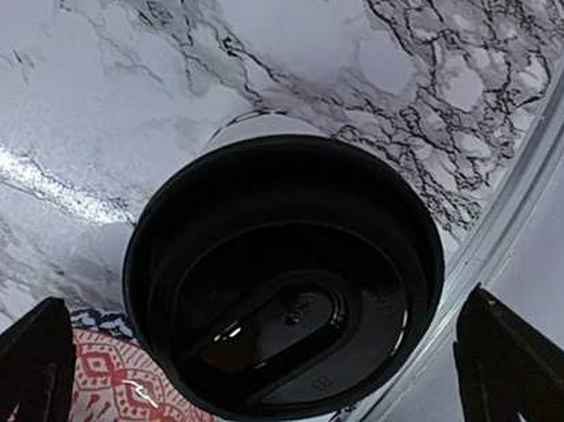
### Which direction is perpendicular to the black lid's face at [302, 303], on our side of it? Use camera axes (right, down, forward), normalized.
[0.01, 0.38, -0.92]

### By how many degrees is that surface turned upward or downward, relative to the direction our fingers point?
18° upward.

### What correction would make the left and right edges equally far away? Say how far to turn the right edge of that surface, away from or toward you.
Turn it 3° toward me.

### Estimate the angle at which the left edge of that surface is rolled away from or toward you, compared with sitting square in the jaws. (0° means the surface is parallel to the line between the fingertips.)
2° away from me.

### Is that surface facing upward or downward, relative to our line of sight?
Downward.

